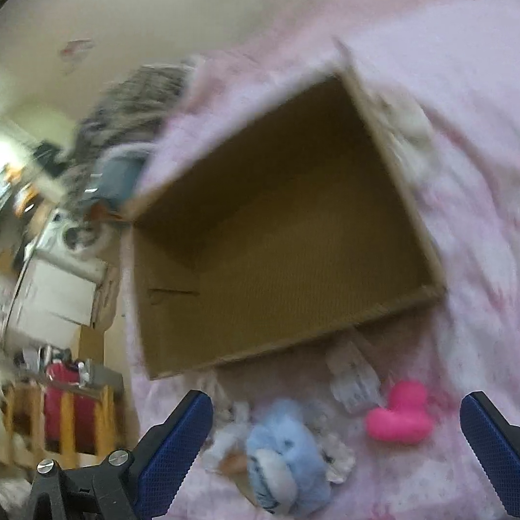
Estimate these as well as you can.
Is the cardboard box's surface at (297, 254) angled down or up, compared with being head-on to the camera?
Up.

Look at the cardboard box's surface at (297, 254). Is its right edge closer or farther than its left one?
Closer.

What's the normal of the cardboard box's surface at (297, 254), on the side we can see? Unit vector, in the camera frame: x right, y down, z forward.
x=-0.63, y=-0.16, z=-0.76

